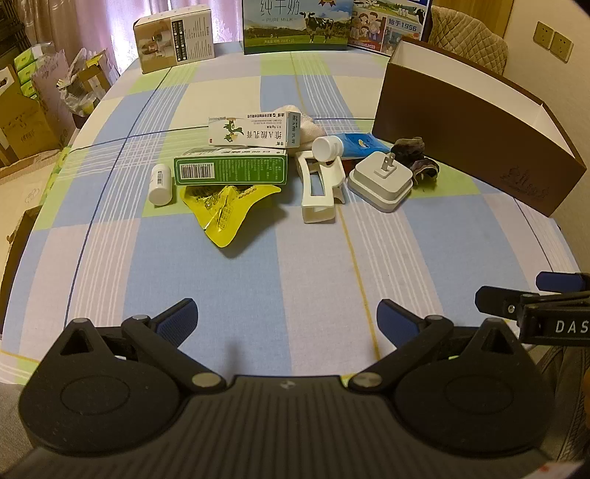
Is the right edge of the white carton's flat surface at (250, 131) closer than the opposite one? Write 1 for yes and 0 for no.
1
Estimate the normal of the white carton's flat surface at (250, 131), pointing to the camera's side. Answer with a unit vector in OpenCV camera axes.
(-0.55, 0.28, -0.78)
